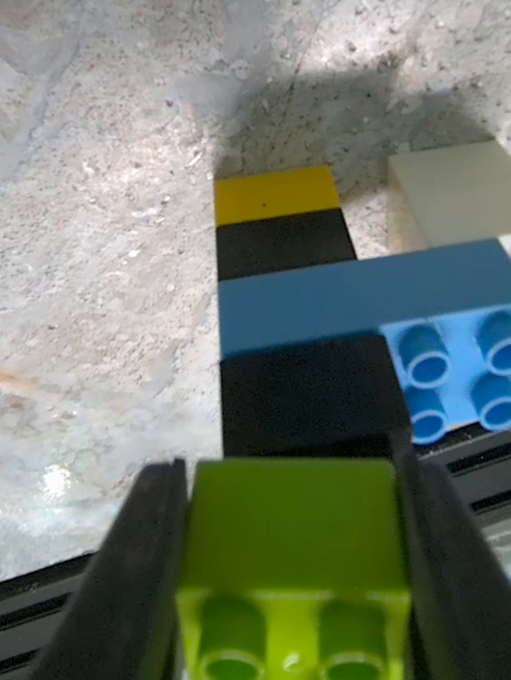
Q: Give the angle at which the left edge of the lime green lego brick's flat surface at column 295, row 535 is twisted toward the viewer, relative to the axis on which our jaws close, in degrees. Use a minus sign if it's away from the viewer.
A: -2
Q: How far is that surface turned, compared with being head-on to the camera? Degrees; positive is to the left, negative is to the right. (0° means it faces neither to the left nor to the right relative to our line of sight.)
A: 2
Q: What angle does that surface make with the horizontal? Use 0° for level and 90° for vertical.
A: 89°
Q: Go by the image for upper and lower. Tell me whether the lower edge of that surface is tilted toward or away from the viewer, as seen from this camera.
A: toward
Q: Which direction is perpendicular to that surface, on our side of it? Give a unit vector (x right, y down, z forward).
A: (-0.07, -0.68, -0.73)
